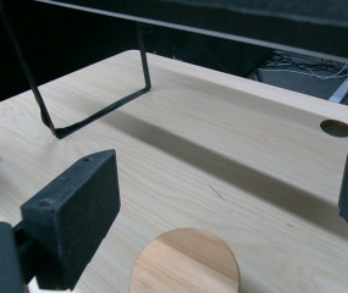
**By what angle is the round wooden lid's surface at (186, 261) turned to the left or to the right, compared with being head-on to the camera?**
4° left

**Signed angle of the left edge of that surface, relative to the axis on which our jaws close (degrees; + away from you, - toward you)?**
1

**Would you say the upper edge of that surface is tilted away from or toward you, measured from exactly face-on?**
away

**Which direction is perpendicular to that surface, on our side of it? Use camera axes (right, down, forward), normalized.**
(-0.08, -0.77, -0.63)

